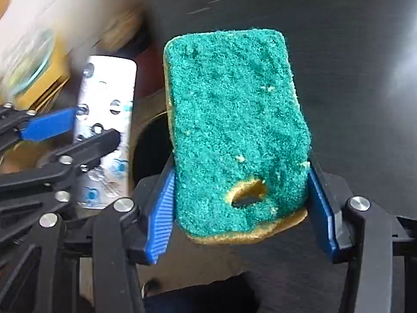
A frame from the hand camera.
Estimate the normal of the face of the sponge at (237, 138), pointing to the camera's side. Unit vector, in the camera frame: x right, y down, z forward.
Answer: (-0.07, -0.21, -0.98)
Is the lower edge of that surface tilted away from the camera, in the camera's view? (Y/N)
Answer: N
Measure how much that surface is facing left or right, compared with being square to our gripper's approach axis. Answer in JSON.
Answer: {"direction": "right", "degrees": 3}
